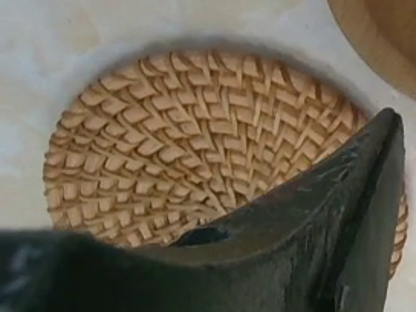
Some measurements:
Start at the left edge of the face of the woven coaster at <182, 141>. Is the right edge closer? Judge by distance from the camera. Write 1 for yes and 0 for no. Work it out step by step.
Normal (right, down, forward): [-0.37, 0.53, -0.77]
Result: 1
